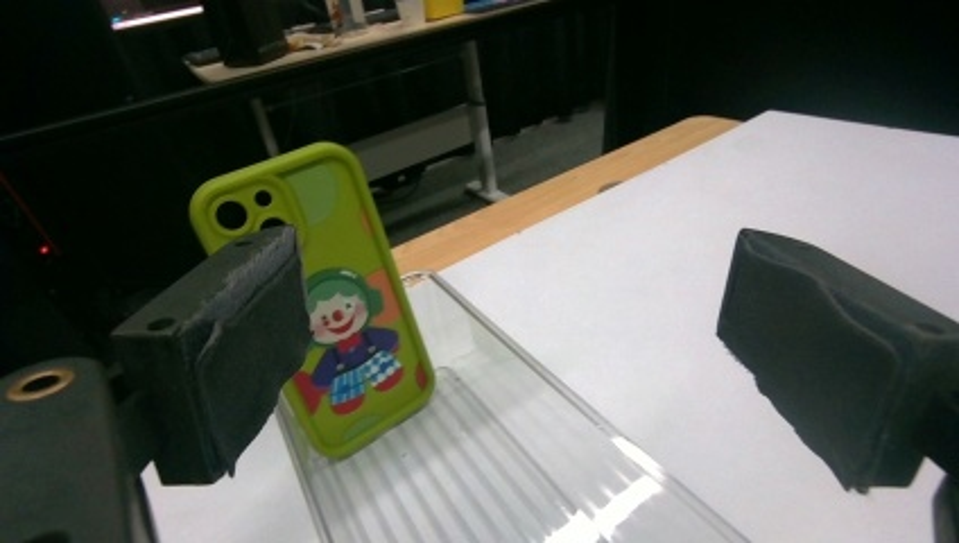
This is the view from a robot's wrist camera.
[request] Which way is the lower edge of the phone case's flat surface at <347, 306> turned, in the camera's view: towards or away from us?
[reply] away from us
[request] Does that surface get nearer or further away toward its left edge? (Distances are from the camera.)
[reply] nearer
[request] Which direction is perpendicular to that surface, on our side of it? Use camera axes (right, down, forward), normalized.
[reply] (0.56, 0.21, -0.80)
